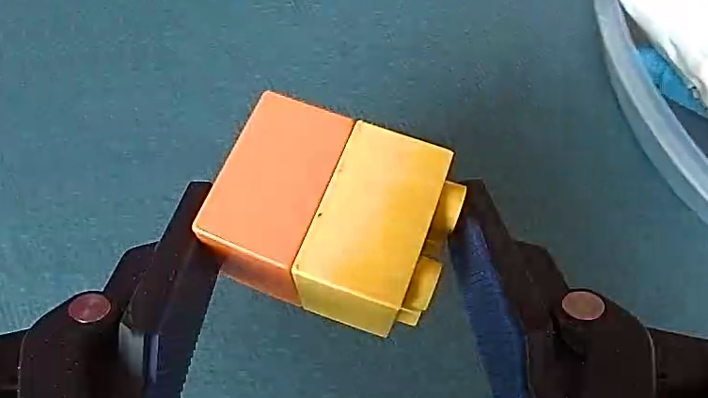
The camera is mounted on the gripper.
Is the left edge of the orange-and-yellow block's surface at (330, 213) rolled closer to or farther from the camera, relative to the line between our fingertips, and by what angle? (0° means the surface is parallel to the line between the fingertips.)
0 deg.
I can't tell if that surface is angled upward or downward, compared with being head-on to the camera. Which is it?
Up.
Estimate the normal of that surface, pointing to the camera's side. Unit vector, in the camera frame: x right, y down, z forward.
[0.04, -0.37, -0.93]
